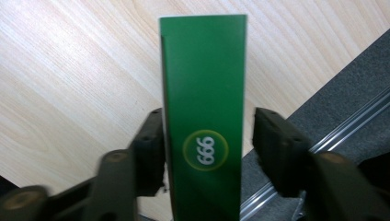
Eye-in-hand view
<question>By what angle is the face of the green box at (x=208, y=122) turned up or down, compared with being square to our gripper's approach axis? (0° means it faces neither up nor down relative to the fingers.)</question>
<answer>0 degrees</answer>
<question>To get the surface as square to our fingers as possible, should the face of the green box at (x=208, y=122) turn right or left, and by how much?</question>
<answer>0 degrees</answer>
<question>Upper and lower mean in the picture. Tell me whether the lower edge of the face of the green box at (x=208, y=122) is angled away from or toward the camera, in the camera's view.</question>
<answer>away from the camera</answer>
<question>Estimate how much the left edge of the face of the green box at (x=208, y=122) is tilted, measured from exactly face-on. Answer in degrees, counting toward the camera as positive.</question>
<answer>4</answer>
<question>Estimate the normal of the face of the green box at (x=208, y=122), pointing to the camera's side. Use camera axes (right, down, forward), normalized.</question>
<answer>[0.01, 0.29, -0.96]</answer>
